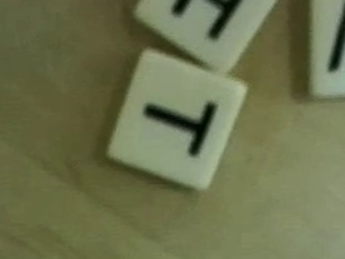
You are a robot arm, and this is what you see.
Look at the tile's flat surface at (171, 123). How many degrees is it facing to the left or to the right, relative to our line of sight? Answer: to the right by 2 degrees
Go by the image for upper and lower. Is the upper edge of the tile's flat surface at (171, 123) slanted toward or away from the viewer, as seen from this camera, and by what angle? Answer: toward the viewer by 3 degrees
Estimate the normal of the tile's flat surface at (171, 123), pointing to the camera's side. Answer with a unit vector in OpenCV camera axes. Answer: x=0.04, y=0.05, z=-1.00
